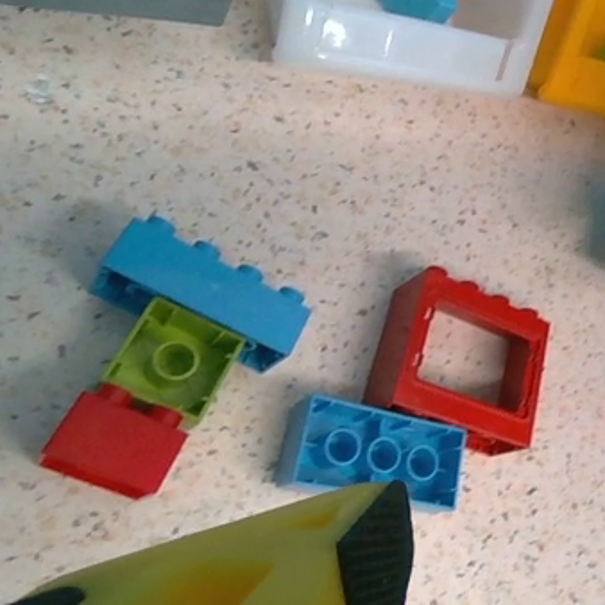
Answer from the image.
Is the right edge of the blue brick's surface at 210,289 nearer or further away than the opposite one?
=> Further away.
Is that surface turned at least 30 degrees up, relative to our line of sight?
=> No.
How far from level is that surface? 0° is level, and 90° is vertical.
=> 0 degrees.
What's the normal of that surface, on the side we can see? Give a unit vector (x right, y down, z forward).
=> x=0.31, y=-0.26, z=-0.91
